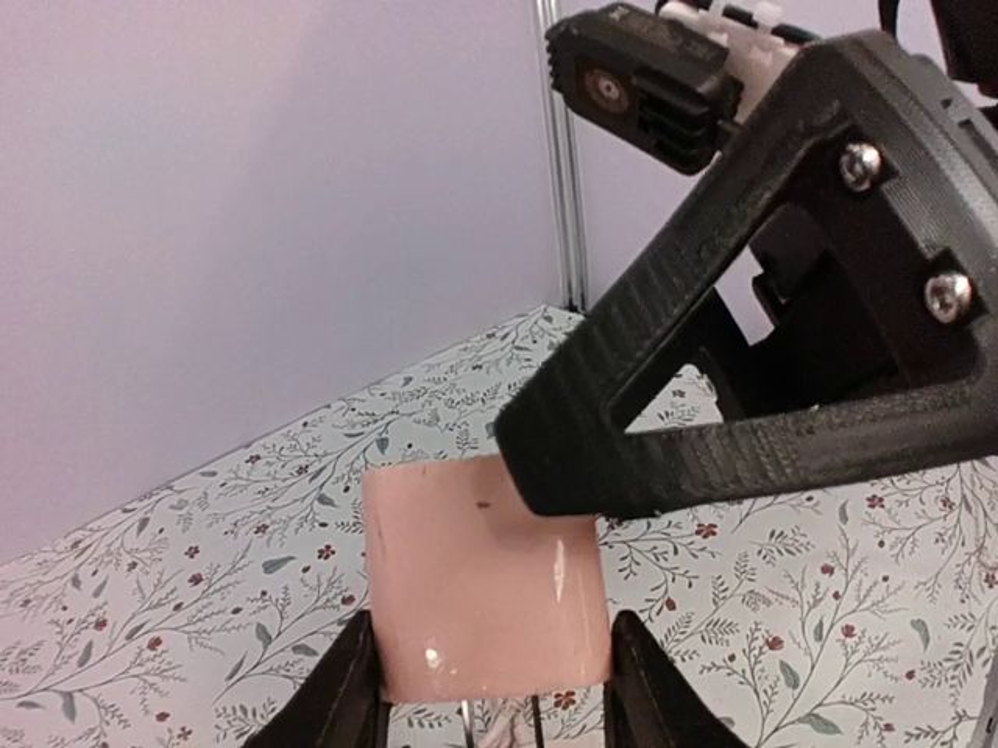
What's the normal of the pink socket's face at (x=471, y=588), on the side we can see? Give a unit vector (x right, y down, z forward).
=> (-0.06, -0.37, -0.93)
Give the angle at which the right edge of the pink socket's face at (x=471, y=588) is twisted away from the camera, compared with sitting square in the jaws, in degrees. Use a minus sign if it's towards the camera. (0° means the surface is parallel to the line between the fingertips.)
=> -4
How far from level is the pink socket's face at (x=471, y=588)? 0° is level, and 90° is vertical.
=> 39°
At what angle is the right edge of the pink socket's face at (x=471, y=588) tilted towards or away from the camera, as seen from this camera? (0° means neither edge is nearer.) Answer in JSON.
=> {"direction": "towards", "degrees": 6}
